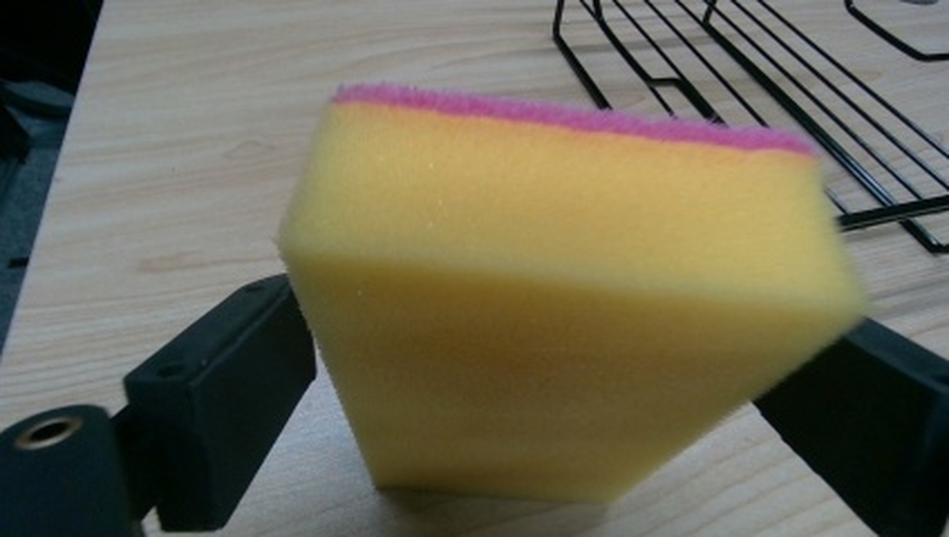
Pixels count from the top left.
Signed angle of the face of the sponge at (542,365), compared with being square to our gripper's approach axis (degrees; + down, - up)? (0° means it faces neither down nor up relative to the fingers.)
35

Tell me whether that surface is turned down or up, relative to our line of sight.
down

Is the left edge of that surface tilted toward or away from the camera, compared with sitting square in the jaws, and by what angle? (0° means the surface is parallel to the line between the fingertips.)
away by 3 deg

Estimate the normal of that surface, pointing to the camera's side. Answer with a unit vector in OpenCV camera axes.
x=-0.06, y=0.79, z=-0.61

